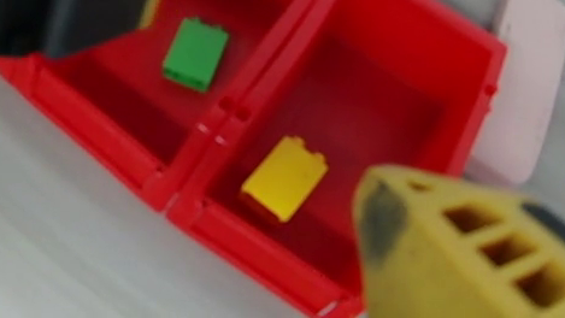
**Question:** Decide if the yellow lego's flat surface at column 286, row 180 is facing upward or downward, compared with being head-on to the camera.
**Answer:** up

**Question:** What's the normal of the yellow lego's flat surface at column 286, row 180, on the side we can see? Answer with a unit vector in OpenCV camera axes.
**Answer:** x=0.20, y=-0.21, z=-0.96

